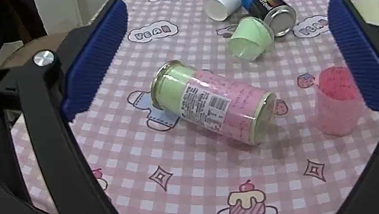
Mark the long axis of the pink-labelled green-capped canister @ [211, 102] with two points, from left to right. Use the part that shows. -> [154, 77] and [269, 123]
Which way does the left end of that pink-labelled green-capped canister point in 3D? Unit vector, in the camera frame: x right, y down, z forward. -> x=-0.80, y=-0.38, z=0.46
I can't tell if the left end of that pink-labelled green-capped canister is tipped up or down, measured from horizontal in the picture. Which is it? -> up
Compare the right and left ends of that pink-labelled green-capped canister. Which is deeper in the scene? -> left
